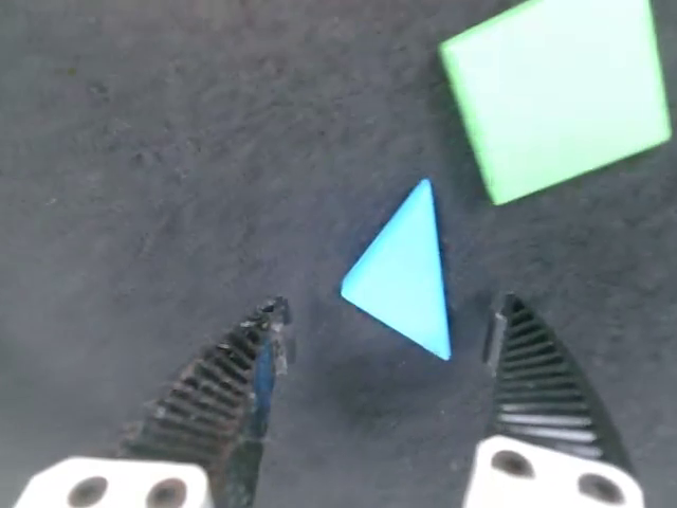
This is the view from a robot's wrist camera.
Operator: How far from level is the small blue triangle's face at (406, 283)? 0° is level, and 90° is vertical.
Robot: 3 degrees
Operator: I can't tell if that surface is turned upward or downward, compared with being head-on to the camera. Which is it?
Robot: downward
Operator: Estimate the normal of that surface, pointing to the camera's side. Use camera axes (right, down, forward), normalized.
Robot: (0.00, 0.43, -0.90)
